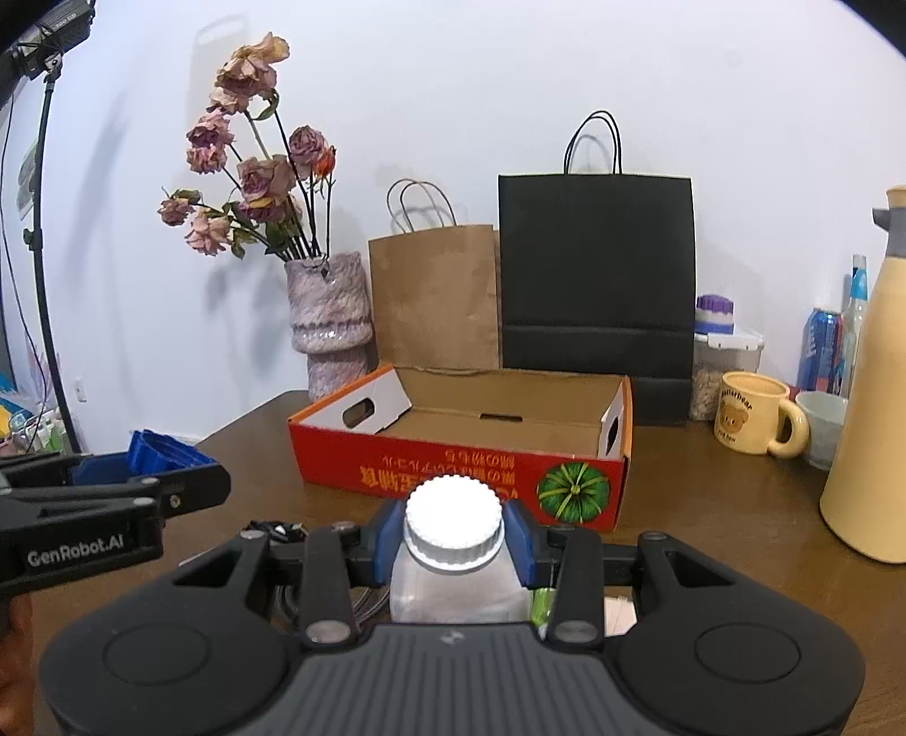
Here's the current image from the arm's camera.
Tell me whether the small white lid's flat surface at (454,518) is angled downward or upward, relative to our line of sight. Upward
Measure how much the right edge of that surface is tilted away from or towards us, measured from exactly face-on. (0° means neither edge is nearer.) 1° away from us
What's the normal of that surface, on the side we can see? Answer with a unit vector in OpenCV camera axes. (0.01, -0.88, -0.47)
